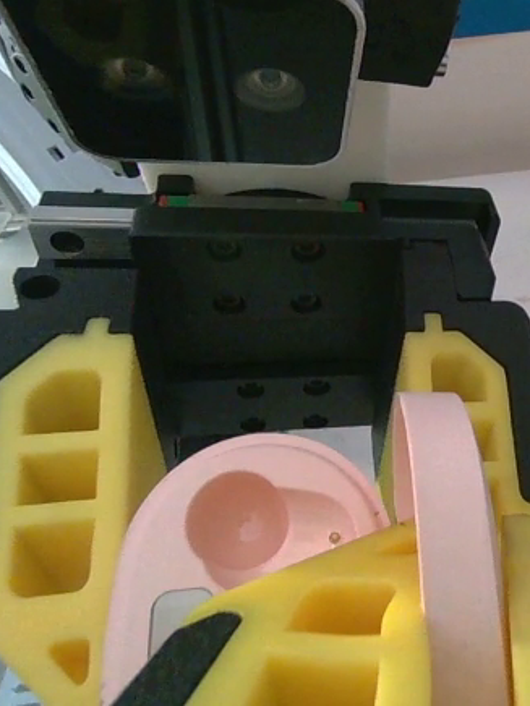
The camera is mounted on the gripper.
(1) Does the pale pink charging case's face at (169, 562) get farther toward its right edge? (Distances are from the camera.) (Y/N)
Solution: N
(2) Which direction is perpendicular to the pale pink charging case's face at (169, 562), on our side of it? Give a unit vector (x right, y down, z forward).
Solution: x=-0.10, y=-0.34, z=-0.93
